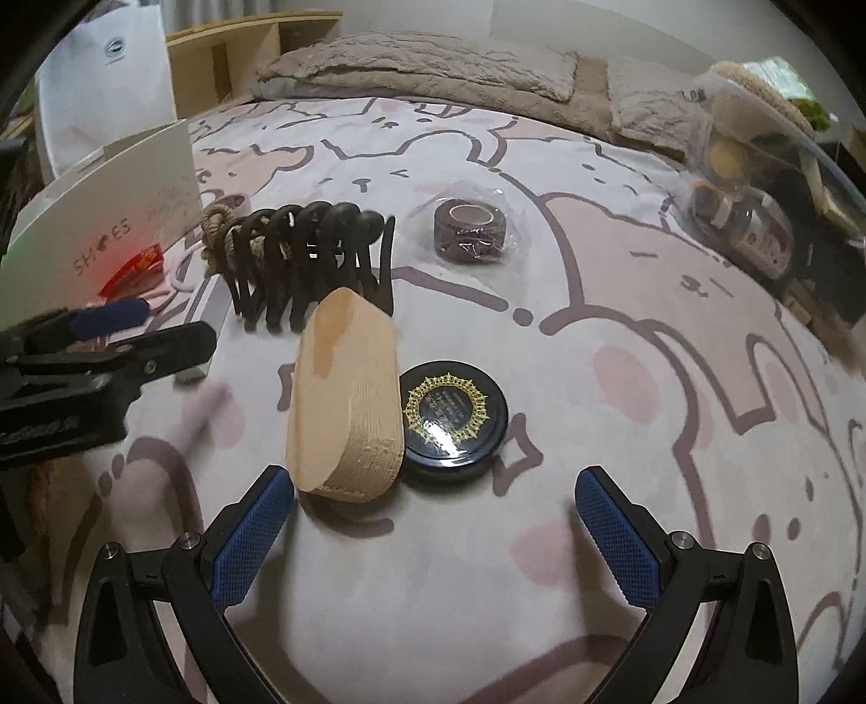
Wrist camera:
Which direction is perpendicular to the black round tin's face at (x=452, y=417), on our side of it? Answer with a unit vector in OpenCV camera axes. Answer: [-0.01, -0.60, -0.80]
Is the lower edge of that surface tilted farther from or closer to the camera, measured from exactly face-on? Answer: closer
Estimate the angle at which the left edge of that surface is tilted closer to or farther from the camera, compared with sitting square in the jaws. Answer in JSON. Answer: {"direction": "none", "degrees": 0}
